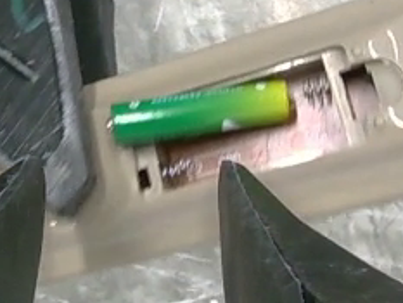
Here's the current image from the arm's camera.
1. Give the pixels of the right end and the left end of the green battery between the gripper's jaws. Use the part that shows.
(292, 101) and (111, 125)
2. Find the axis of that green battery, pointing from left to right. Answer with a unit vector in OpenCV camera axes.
x=0.99, y=-0.13, z=-0.12
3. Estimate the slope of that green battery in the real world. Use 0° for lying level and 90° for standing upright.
7 deg
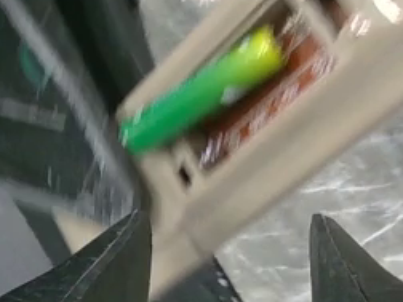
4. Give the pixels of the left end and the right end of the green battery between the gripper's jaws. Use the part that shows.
(124, 145) and (279, 44)
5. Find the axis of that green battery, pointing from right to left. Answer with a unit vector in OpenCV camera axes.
x=-0.75, y=0.45, z=0.49
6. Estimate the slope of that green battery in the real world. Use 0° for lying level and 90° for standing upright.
7 deg
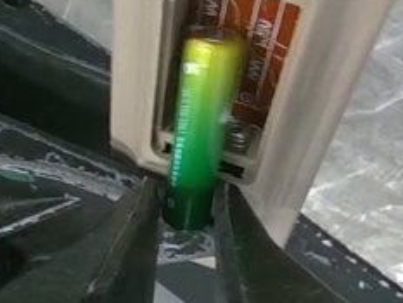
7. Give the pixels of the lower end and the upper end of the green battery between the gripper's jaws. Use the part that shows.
(180, 229) and (218, 27)
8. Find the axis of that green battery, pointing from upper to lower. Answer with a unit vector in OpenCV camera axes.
x=-0.15, y=0.76, z=0.63
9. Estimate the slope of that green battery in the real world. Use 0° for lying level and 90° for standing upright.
2 deg
